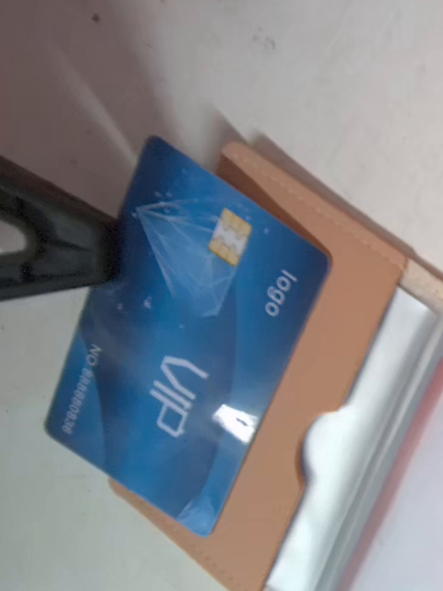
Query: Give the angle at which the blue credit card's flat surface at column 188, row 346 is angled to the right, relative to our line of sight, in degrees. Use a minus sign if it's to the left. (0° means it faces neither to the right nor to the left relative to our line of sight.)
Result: -47
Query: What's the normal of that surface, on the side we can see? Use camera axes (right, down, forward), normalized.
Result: x=-0.70, y=0.04, z=-0.72
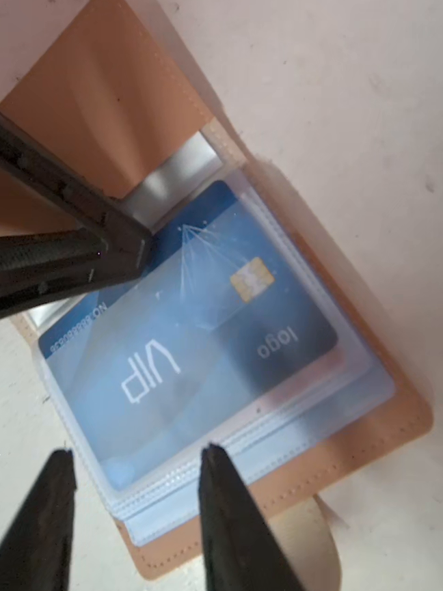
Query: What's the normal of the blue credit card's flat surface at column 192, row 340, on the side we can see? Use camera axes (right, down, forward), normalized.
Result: x=-0.24, y=0.14, z=-0.96
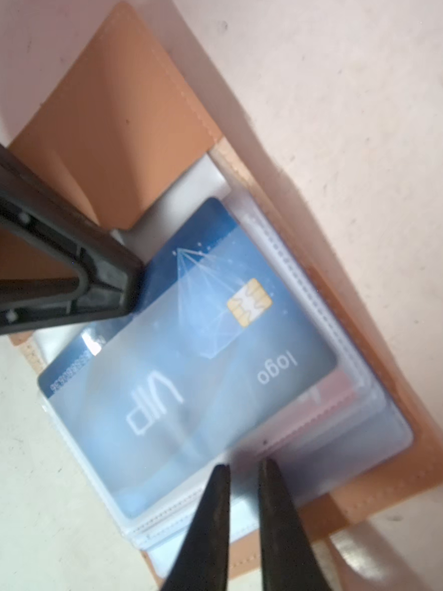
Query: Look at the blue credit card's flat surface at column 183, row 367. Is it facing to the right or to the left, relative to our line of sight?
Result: To the left
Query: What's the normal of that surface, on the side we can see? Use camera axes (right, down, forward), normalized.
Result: x=-0.43, y=0.10, z=-0.90
